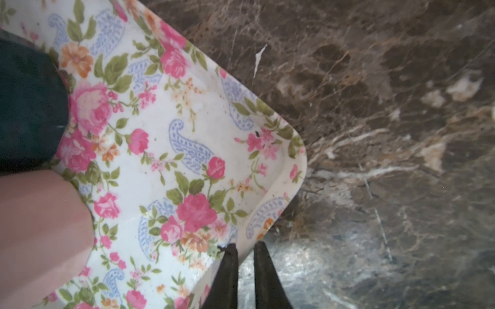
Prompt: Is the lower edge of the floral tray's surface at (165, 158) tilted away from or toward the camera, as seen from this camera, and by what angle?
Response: away from the camera by 8 degrees

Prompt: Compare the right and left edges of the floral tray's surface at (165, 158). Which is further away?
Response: the left edge

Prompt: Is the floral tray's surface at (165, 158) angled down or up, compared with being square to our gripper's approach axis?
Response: up

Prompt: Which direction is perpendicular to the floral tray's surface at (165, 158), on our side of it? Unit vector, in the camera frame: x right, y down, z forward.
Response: x=-0.13, y=0.09, z=-0.99

